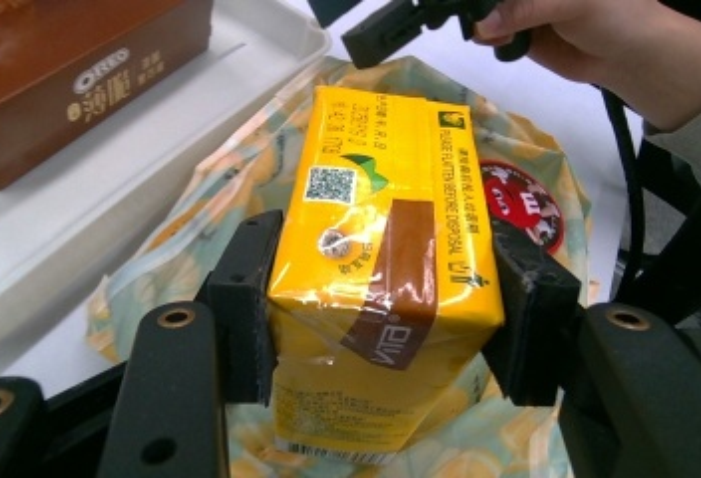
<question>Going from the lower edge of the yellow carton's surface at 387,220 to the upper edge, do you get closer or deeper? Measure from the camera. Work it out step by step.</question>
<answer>Normal (right, down, forward): [0.14, -0.57, -0.81]
Result: deeper</answer>
